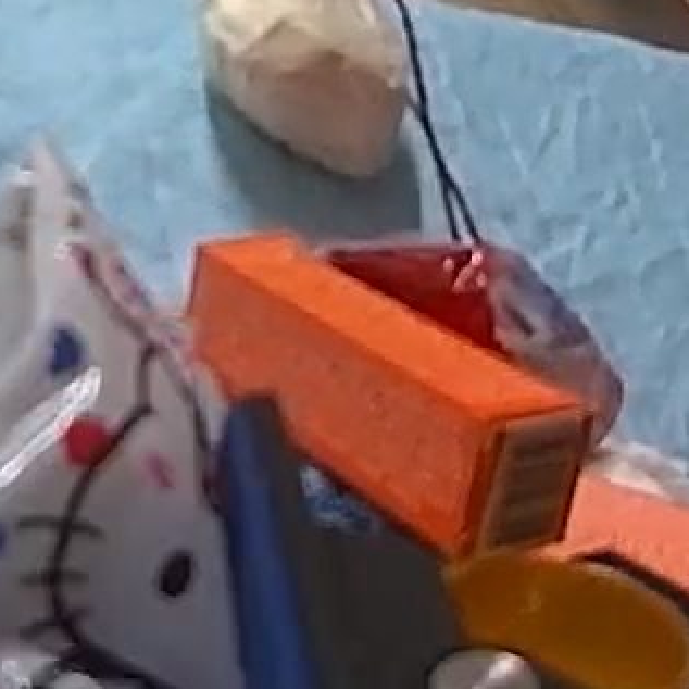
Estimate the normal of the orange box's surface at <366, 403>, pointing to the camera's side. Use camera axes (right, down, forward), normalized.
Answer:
(-0.77, -0.07, -0.64)
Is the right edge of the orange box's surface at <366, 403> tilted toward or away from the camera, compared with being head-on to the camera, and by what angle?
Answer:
Toward by 49°.
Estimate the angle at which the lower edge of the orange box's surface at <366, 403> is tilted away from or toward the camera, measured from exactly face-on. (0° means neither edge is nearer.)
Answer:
Toward by 4°.
